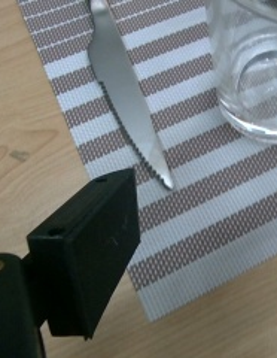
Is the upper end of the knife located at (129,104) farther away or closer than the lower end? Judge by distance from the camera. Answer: farther away
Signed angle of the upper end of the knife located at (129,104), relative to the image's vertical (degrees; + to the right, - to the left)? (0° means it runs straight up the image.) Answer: -22
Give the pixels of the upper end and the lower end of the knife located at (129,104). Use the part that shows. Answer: (87,1) and (165,191)
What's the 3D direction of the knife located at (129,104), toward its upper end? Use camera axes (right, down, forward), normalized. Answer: [-0.32, -0.86, 0.39]
